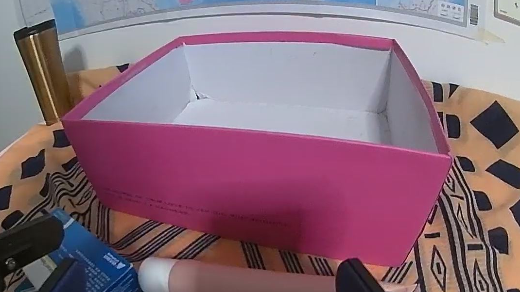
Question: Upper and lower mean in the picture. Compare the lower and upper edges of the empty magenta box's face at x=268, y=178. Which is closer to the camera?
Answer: the upper edge

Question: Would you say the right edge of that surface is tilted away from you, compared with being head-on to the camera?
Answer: no

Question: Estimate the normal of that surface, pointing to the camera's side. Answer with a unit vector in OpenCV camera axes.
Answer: (-0.26, 0.56, -0.79)

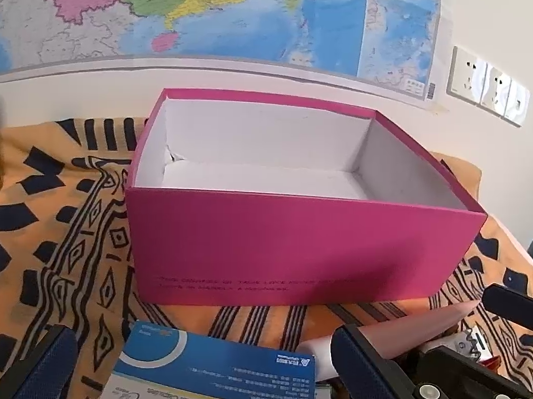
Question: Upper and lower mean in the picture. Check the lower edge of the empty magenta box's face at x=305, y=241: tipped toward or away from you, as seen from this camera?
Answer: away from me

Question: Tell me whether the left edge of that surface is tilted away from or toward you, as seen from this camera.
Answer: toward me

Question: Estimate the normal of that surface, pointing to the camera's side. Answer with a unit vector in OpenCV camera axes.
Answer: (0.16, 0.57, -0.81)

